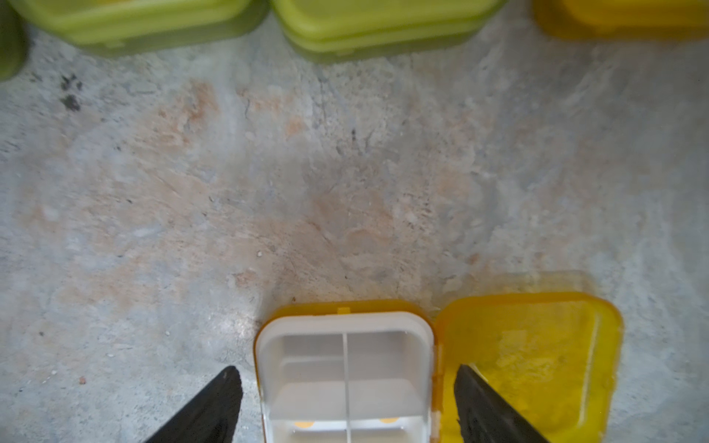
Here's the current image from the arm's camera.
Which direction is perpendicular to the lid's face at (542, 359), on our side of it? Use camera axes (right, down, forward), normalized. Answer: x=0.05, y=0.15, z=-0.99
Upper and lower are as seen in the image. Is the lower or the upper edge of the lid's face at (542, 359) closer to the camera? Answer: upper
